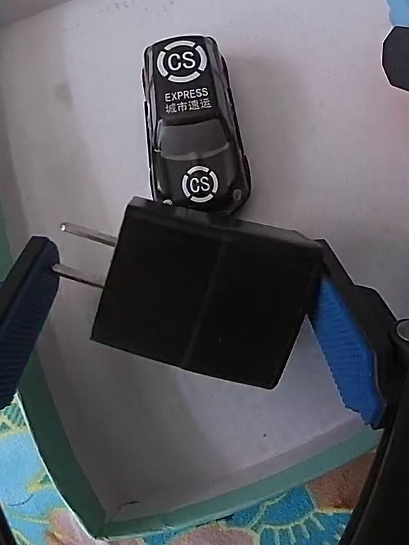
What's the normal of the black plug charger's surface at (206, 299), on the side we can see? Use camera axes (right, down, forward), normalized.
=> [0.02, 0.22, -0.98]
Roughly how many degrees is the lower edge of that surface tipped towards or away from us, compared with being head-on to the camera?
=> away from us by 16°
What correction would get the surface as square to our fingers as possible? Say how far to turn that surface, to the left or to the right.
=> turn it to the right by 4°
